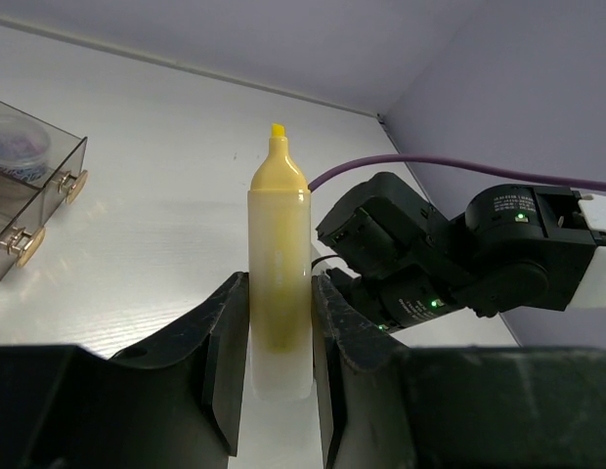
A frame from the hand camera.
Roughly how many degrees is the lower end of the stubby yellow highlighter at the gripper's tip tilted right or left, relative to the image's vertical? 1° right
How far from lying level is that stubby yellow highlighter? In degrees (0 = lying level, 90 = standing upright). 36°
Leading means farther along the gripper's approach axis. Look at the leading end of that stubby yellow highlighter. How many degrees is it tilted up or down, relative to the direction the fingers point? 43° up
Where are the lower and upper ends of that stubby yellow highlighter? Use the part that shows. (283, 400) and (279, 124)
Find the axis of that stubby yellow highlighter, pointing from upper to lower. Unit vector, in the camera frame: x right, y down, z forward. (0.01, 1.00, 0.06)
